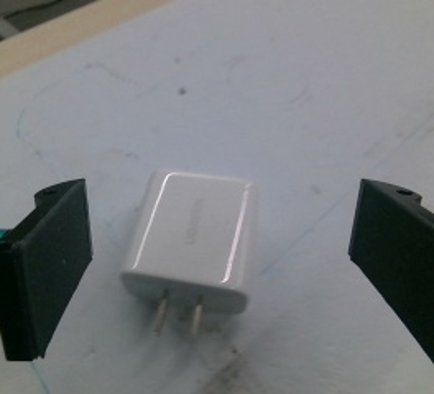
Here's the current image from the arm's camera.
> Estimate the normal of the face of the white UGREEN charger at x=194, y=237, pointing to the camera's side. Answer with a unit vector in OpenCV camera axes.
[0.04, -0.60, -0.80]
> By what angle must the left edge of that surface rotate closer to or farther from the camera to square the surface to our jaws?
turn it closer to the camera by 1°
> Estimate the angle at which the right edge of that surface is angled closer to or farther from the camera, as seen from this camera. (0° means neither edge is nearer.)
0°
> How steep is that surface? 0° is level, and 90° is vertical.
0°
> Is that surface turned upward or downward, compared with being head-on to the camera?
upward
